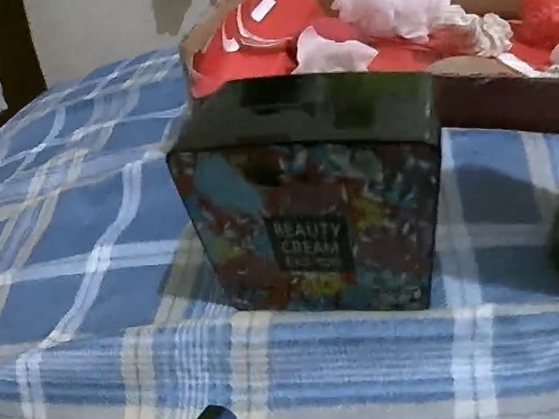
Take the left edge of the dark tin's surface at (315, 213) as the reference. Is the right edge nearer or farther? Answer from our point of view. Nearer.
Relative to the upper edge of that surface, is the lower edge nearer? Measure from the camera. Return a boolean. False
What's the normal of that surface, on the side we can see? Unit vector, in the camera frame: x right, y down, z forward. [-0.24, 0.65, -0.72]
